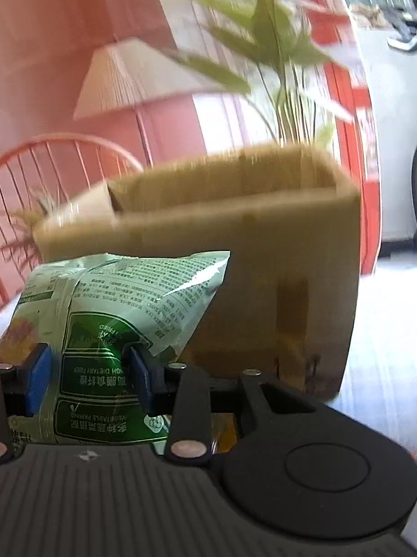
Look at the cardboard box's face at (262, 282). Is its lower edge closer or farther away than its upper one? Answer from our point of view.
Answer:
farther away
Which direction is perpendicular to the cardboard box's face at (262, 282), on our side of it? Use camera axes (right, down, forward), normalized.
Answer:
[-0.10, 0.51, -0.85]
